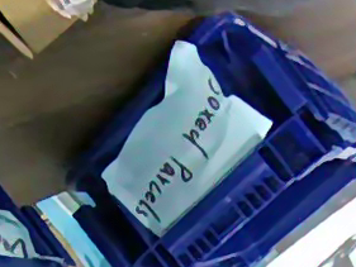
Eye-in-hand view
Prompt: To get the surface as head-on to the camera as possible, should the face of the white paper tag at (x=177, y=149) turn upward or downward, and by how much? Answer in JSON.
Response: {"turn": "up", "degrees": 10}

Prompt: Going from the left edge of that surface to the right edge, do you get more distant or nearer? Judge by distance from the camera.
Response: Nearer

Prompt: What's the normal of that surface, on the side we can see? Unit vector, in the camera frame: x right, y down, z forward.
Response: (-0.34, 0.14, -0.93)

